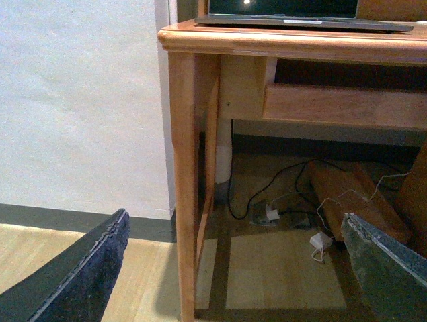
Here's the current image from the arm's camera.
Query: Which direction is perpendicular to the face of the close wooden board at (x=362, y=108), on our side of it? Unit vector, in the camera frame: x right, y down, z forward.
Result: x=-0.14, y=0.25, z=-0.96
